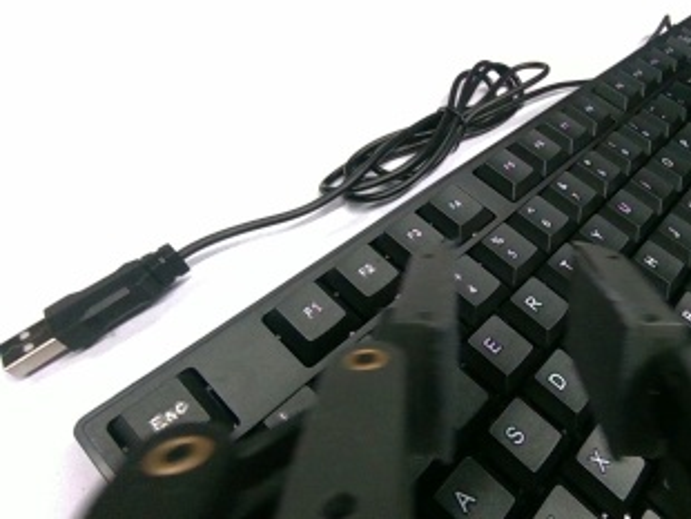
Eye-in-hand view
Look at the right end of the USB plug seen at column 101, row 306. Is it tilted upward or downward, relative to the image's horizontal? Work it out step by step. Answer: Ends: right column 179, row 256; left column 4, row 367
Result: upward
